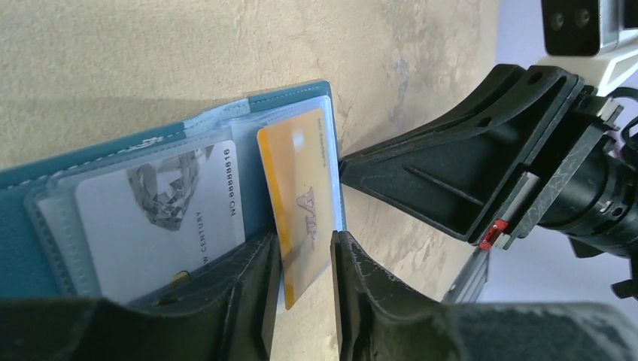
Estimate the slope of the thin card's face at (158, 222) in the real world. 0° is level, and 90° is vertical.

1°

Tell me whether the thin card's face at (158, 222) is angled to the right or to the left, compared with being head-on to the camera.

right

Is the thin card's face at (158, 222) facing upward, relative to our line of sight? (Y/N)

N

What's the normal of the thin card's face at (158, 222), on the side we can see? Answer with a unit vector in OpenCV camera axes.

(0.77, 0.14, -0.62)

